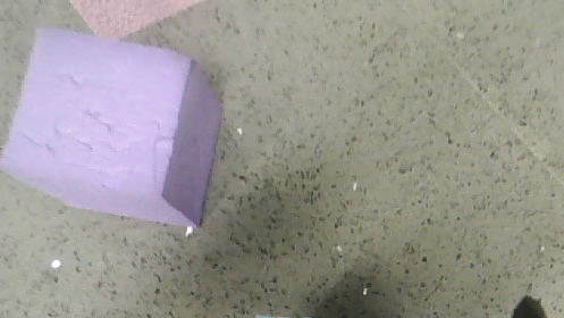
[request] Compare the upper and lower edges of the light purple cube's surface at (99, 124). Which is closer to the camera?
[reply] the lower edge
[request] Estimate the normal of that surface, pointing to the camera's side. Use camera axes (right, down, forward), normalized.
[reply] [-0.06, -0.31, -0.95]
